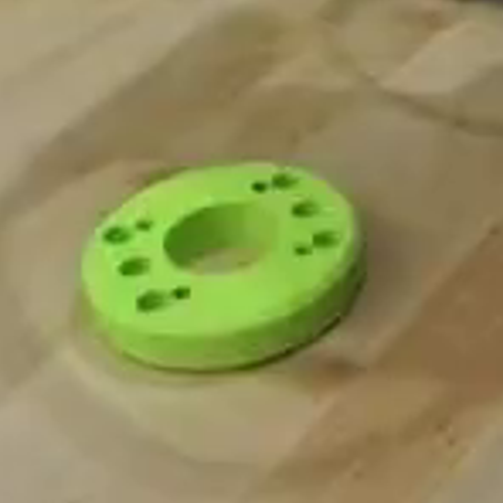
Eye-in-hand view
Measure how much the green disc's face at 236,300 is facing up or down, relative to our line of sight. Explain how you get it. Normal (right, down, forward): (-0.15, -0.76, -0.63)
Result: 48° up
